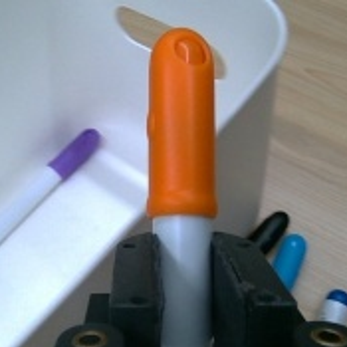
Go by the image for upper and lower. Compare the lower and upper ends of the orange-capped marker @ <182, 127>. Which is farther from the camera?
the upper end
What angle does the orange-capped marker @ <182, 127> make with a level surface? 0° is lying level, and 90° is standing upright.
22°
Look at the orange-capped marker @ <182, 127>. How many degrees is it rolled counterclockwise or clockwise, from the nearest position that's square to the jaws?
2° clockwise
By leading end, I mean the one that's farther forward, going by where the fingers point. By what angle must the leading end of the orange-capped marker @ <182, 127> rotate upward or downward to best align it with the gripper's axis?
turn it 68° downward
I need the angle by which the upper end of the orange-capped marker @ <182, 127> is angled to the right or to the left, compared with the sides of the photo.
1° to the right
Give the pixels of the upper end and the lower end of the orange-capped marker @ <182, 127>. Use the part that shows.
<184, 28> and <179, 217>
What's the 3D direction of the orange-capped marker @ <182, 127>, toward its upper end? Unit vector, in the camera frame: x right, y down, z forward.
(0.02, -0.98, 0.21)
